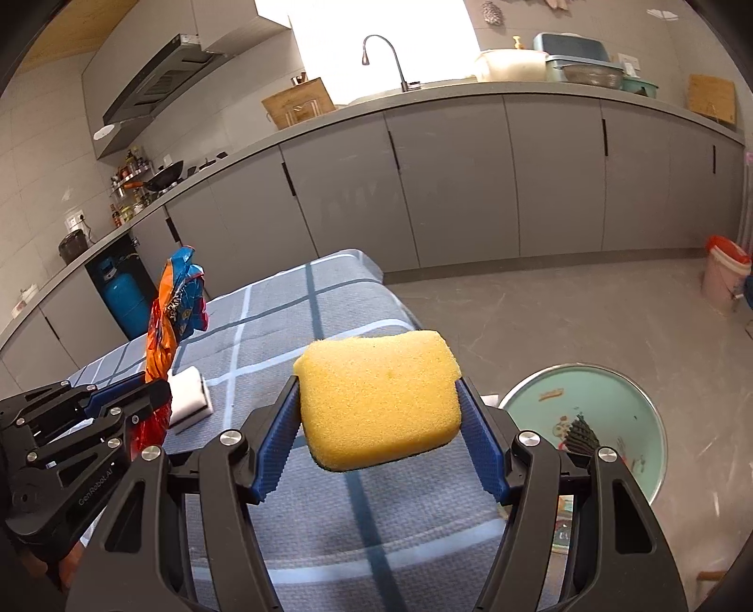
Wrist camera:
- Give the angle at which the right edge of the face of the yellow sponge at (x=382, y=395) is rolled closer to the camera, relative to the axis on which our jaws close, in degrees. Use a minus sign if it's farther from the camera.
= -5
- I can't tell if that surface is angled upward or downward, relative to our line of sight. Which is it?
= up
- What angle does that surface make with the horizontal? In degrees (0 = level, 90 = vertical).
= 25 degrees
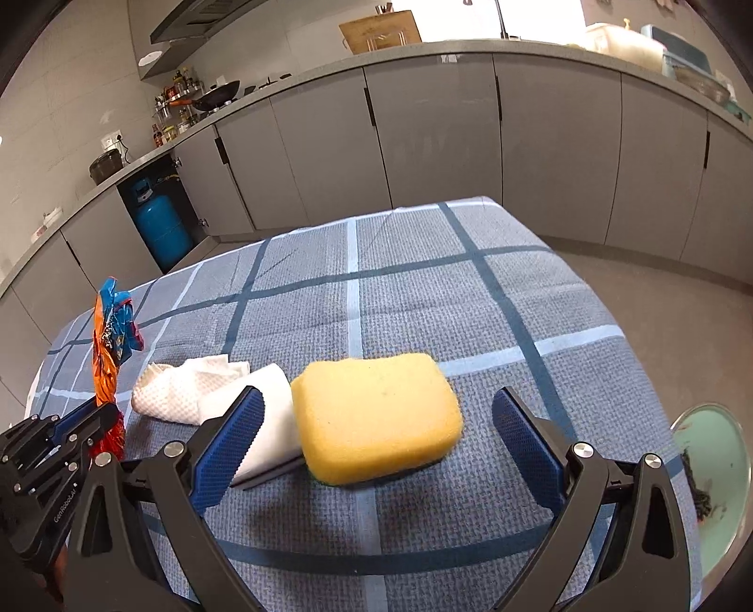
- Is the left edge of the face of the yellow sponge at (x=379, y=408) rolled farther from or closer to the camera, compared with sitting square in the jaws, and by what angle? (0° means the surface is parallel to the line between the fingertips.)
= 1 degree closer
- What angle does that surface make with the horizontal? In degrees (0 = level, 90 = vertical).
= 14 degrees
